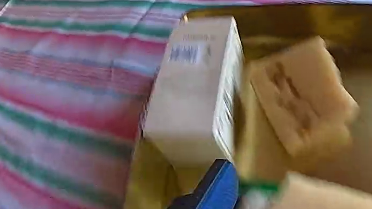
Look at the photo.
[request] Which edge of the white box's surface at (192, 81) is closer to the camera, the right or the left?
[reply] right
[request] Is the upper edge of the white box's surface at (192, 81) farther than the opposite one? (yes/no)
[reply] yes
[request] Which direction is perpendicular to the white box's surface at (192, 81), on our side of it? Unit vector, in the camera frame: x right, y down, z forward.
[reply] x=-0.31, y=-0.51, z=-0.80
